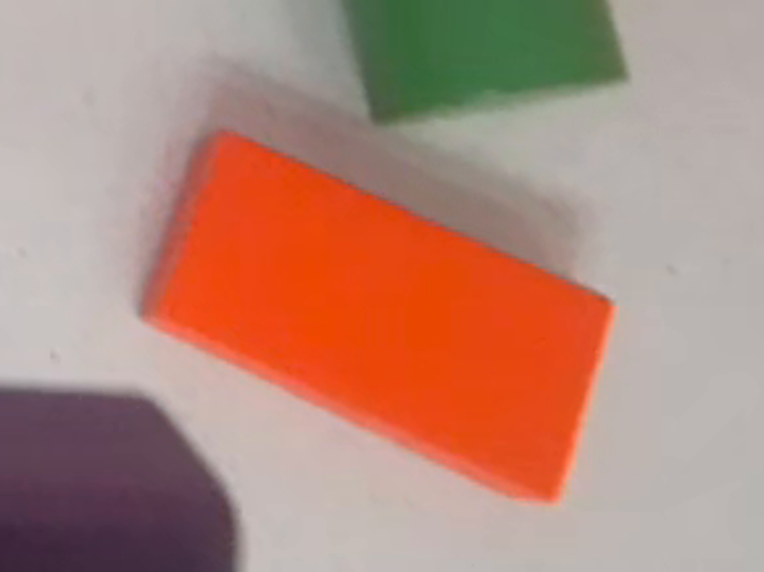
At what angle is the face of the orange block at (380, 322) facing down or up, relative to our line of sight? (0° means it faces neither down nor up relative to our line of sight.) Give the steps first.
Normal (right, down, forward): [0.31, 0.03, -0.95]
Result: down by 3°

